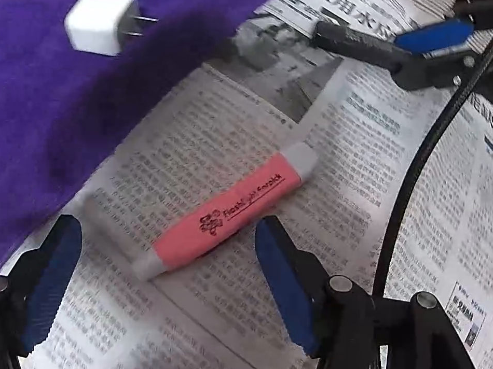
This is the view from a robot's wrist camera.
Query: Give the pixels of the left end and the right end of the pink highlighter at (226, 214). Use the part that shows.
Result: (136, 273) and (312, 148)
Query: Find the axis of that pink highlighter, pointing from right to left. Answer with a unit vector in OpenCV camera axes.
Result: [-0.78, 0.56, -0.30]
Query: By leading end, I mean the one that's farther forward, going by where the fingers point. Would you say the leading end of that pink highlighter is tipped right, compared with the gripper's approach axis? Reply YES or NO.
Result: YES
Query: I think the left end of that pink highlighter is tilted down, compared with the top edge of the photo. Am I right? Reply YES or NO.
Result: YES
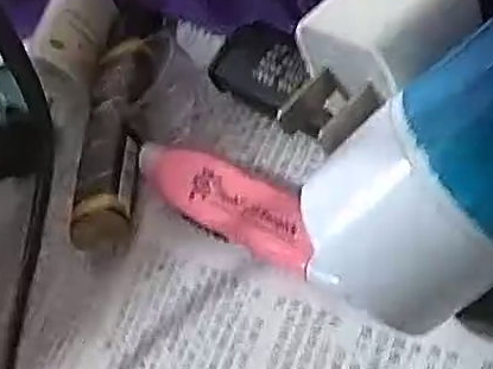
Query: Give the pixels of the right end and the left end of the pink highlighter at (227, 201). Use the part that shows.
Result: (315, 246) and (143, 151)
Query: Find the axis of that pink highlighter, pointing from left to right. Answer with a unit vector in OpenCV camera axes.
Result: [0.62, 0.27, -0.74]
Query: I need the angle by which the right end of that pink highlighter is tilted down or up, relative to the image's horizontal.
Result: 29 deg down
